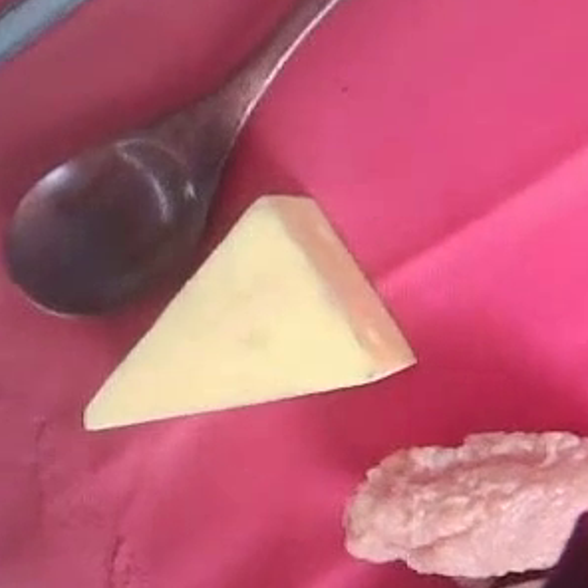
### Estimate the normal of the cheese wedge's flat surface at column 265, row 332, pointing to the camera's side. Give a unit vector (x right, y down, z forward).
x=-0.40, y=0.08, z=-0.91

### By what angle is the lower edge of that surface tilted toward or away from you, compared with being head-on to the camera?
7° away

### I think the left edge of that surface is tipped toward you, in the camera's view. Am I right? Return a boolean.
false

